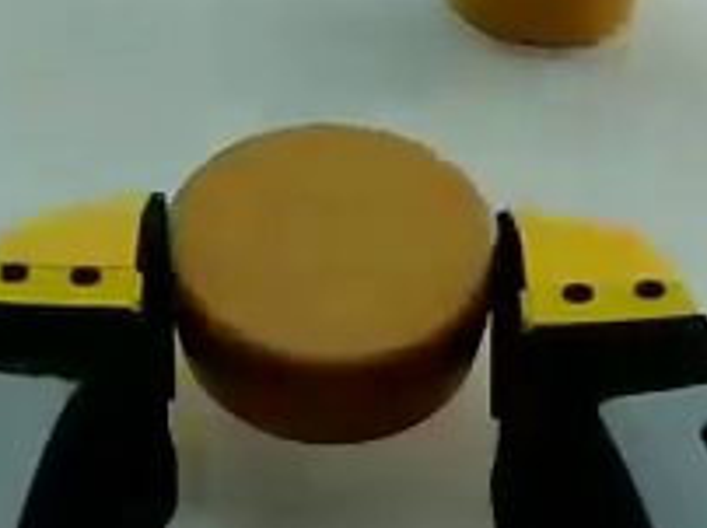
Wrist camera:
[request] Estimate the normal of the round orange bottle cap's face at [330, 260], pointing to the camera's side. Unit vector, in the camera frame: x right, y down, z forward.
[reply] [0.04, -0.53, -0.85]
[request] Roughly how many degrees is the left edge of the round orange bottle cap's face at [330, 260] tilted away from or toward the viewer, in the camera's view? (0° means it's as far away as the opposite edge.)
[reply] Toward by 1°
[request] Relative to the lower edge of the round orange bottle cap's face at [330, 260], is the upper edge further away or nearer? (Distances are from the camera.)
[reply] Further away
